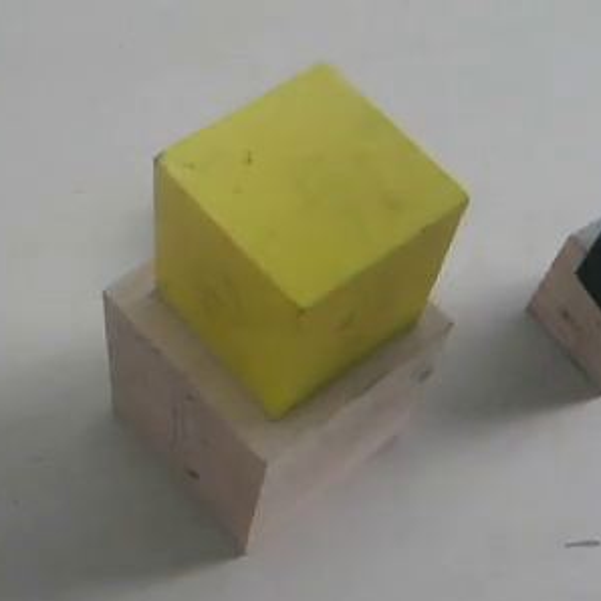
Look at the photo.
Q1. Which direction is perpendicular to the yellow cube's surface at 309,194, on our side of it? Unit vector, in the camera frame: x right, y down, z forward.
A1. [0.12, -0.54, -0.84]

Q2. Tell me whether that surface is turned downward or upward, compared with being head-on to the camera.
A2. Up

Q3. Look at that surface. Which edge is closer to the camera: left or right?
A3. Left

